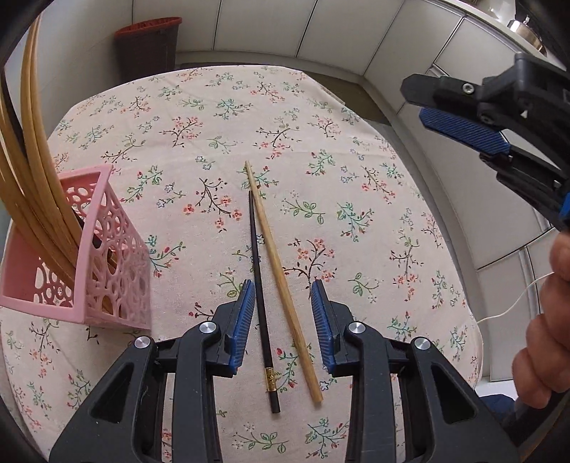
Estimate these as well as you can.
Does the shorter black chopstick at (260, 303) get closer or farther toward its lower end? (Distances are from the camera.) closer
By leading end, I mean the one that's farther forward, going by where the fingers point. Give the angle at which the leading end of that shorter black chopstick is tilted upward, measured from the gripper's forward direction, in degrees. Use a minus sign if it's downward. 50
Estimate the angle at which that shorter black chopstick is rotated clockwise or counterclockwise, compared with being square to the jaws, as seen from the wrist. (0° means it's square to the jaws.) counterclockwise by 10 degrees
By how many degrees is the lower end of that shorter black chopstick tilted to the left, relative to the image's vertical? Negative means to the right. -7
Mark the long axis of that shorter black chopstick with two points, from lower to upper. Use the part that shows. (276, 413) and (250, 190)
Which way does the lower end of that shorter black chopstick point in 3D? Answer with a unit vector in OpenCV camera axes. x=0.14, y=0.90, z=-0.42
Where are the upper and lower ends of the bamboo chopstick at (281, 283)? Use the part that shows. (247, 161) and (319, 403)
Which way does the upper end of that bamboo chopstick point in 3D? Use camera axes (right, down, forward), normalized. x=-0.28, y=-0.89, z=0.36
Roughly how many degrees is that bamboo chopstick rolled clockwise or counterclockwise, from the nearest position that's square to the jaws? counterclockwise by 20 degrees
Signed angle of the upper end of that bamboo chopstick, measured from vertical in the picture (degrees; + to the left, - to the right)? 17
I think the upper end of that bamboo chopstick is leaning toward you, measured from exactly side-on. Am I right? nope
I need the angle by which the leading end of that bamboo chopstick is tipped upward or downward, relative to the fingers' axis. upward by 53 degrees
